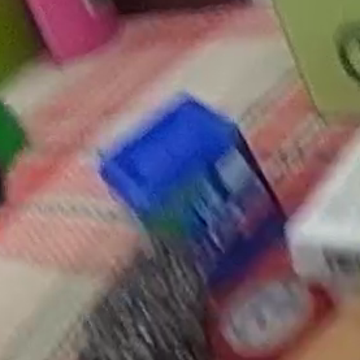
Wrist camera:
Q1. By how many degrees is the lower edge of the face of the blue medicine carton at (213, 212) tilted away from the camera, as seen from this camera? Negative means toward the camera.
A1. 17

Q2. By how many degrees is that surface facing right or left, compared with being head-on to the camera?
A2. 26 deg right.

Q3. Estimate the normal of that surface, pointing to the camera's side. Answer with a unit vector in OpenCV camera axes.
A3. [0.40, 0.25, -0.89]

